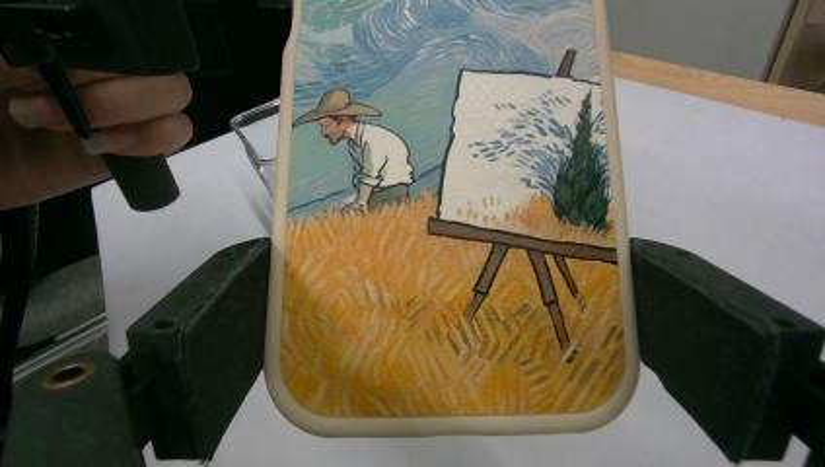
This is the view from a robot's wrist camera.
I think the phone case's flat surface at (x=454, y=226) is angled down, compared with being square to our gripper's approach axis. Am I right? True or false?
false
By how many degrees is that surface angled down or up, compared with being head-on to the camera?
11° up
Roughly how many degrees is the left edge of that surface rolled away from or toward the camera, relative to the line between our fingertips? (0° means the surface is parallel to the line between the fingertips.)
2° away
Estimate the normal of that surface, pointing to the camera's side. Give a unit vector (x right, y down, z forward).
x=-0.02, y=-0.17, z=-0.99
